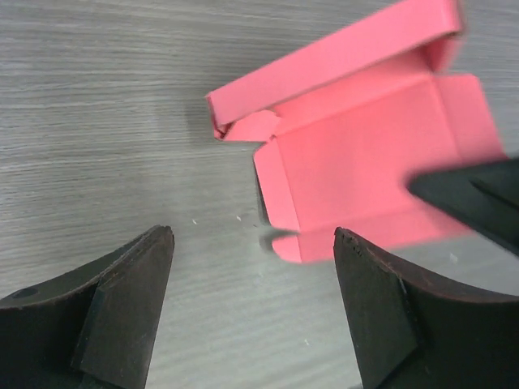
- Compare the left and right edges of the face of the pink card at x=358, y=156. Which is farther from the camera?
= left
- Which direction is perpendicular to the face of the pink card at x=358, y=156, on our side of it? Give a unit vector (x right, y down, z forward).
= (-0.43, 0.06, -0.90)
